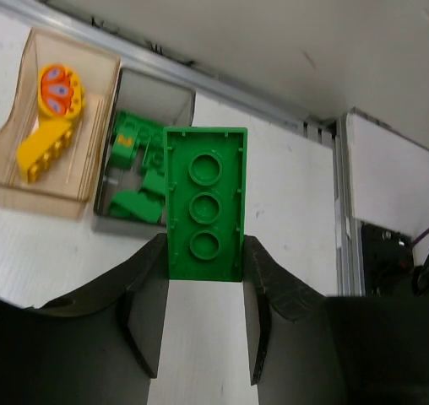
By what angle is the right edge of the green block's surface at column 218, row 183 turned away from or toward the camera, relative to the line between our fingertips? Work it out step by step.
Normal (right, down, forward): [0.02, 0.26, -0.97]
Line between the fingertips: [1.00, 0.00, -0.02]
Result: 3° away from the camera.
